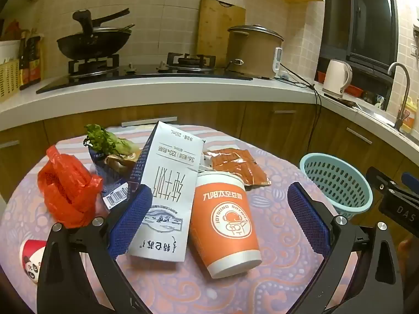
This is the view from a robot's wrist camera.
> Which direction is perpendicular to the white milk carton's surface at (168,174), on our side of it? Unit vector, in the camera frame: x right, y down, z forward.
[0.45, -0.19, -0.87]
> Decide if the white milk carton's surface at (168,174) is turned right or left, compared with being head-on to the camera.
Right
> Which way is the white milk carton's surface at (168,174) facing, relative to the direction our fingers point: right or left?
Right
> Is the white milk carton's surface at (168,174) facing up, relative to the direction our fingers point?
Yes
